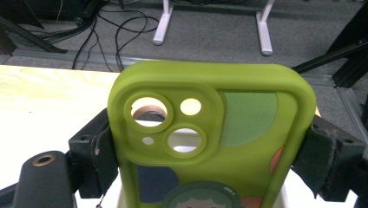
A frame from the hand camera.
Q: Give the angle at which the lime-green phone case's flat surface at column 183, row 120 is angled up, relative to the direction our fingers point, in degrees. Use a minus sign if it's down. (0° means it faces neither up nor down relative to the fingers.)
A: -6
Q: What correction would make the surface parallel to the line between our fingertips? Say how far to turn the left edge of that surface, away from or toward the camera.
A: 0°
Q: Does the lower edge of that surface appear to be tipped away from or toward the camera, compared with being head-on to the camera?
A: away
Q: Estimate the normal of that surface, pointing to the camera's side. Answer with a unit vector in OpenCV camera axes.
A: (0.01, 0.41, -0.91)
